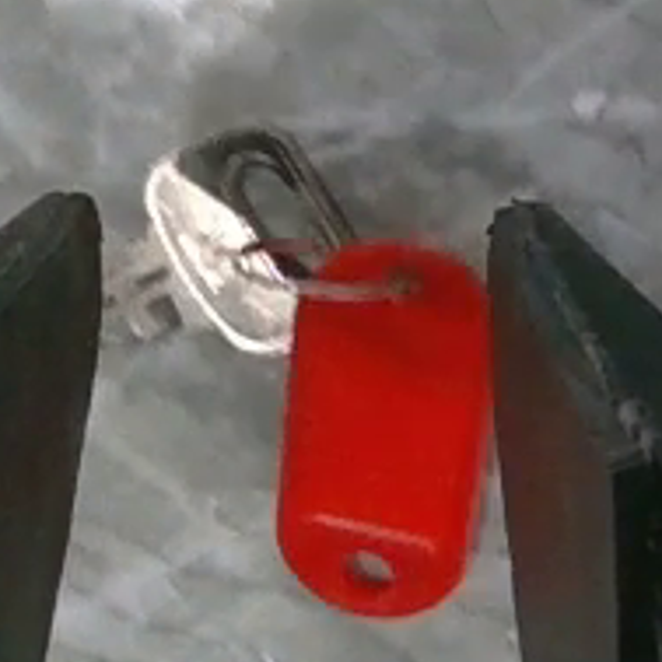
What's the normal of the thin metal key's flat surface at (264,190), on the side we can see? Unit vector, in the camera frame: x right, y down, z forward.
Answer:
x=-0.27, y=0.41, z=-0.87
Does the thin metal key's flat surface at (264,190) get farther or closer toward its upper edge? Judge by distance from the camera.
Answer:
Closer
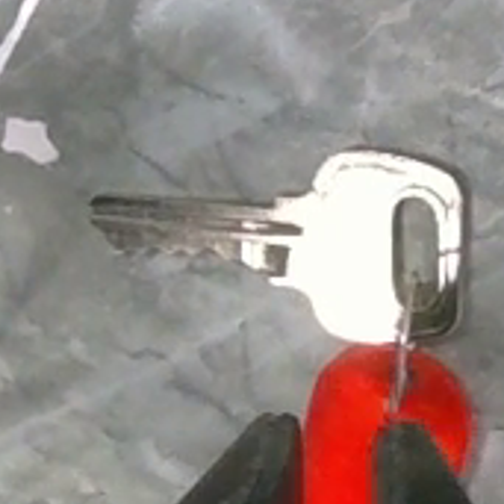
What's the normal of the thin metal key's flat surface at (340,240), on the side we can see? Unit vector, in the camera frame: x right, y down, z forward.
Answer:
x=-0.42, y=0.29, z=-0.86
